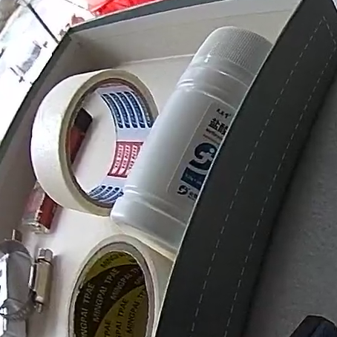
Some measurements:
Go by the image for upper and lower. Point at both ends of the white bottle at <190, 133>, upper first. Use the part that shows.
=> <250, 28> and <143, 245>
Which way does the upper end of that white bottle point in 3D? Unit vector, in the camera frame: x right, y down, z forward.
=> [0.43, -0.87, 0.24]
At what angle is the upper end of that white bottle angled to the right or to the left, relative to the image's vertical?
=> Right by 26 degrees.
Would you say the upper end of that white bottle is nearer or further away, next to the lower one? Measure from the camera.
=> Further away.
